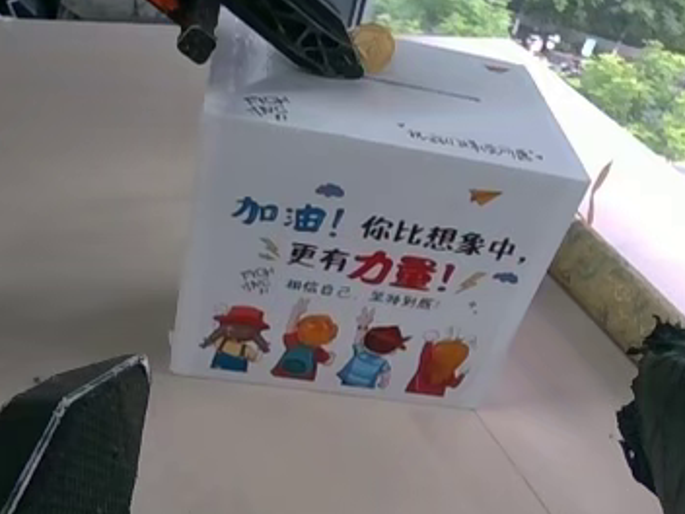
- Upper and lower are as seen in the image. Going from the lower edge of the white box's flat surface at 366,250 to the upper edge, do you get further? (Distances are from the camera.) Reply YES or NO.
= NO
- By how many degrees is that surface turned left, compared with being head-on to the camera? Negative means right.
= -6
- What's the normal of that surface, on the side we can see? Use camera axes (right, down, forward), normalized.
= x=0.06, y=0.51, z=-0.86
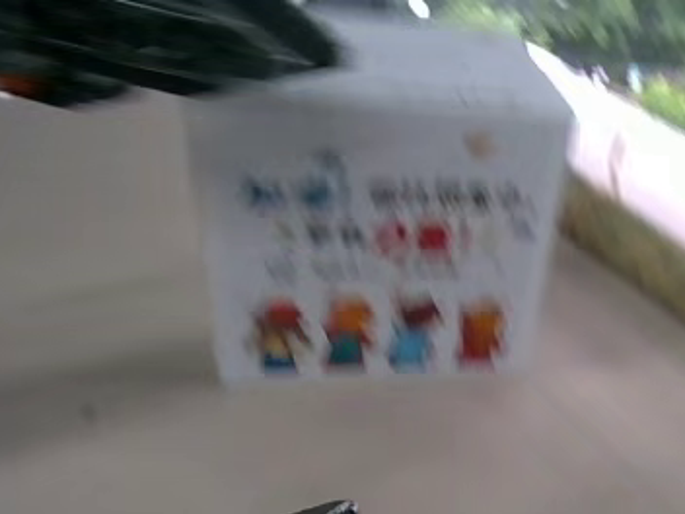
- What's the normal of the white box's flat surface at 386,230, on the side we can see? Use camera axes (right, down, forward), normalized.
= x=0.02, y=0.38, z=-0.92
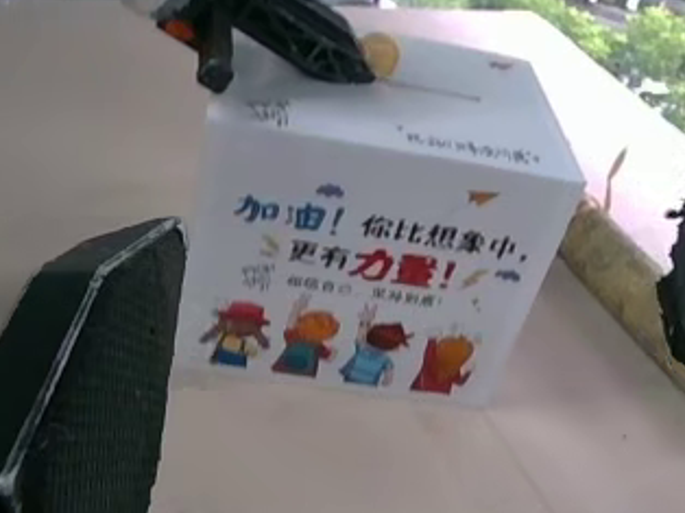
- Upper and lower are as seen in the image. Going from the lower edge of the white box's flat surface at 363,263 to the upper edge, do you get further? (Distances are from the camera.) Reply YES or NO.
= NO
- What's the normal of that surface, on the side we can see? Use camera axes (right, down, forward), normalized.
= x=0.03, y=0.55, z=-0.83
